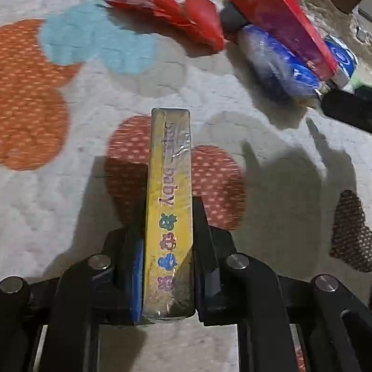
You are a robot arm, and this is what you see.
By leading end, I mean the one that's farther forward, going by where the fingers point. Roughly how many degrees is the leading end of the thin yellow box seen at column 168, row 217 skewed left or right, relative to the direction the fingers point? 2° right
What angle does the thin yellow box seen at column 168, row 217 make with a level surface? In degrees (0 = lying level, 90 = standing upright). 11°
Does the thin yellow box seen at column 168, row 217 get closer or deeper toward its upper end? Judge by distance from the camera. deeper
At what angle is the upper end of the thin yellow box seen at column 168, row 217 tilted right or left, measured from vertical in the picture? 1° right
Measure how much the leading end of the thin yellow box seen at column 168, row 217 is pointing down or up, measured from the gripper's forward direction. 36° up
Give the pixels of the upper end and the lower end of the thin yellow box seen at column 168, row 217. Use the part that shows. column 170, row 108 and column 165, row 323
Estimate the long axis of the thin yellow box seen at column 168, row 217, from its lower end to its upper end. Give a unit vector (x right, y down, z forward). [-0.01, -0.88, 0.47]
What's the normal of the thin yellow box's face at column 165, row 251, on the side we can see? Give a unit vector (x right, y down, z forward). [0.10, -0.49, -0.87]
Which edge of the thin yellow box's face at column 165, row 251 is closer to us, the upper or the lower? lower
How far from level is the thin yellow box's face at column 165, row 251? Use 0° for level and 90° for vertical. 20°
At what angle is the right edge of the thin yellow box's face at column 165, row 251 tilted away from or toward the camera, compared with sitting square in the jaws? 2° away
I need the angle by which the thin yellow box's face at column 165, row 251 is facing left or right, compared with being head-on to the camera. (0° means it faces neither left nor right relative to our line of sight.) 2° right
